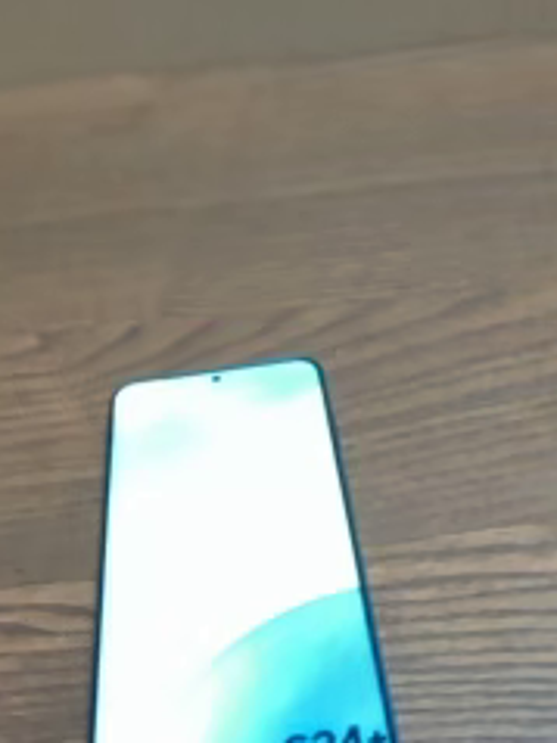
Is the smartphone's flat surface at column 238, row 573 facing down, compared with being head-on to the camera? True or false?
False.
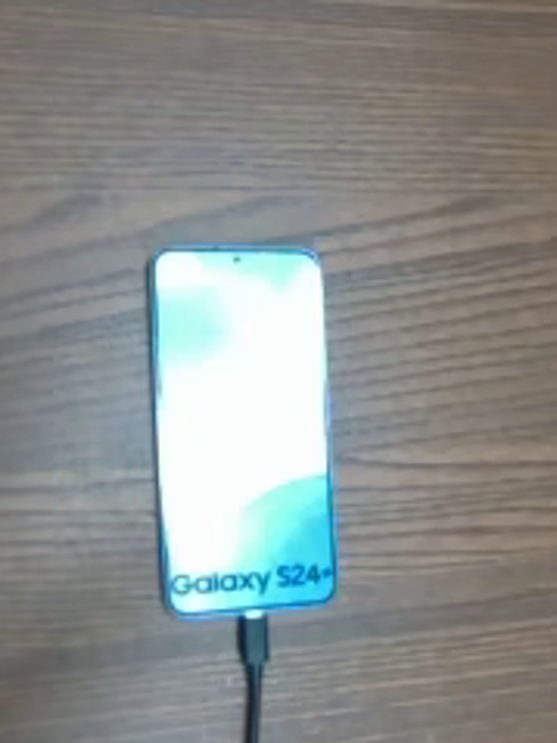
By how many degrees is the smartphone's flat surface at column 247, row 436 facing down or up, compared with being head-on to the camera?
4° up.
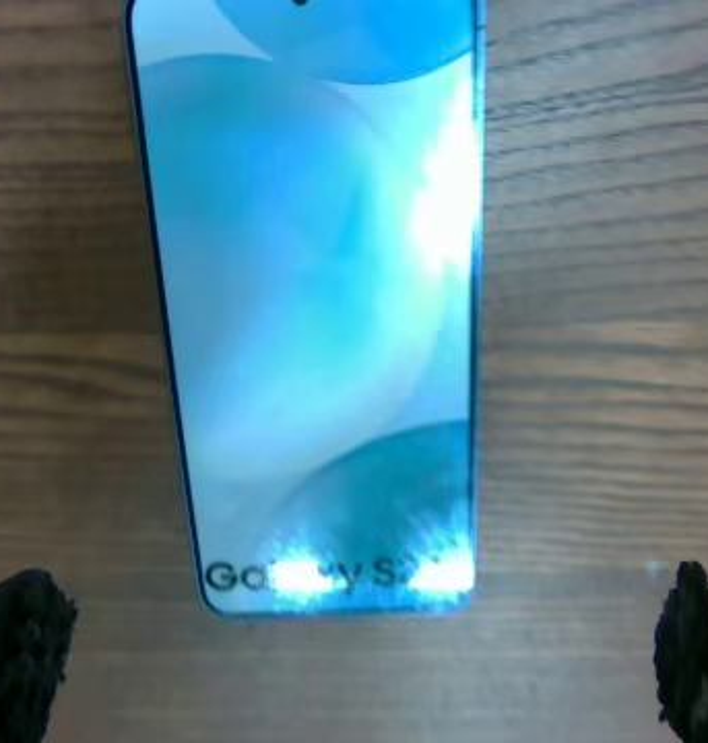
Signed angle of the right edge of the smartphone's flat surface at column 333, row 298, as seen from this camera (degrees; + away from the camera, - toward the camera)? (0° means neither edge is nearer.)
-4
